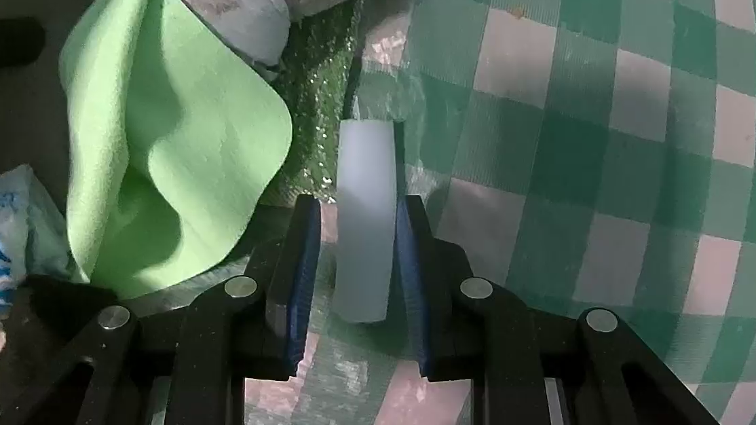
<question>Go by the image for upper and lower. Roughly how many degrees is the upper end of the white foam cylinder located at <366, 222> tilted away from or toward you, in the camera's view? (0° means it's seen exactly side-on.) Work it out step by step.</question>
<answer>Ends: upper <370, 120>; lower <363, 323>
Axis, lower to upper (right, down, forward): [0.03, -1.00, 0.04]
Result: away by 1°</answer>
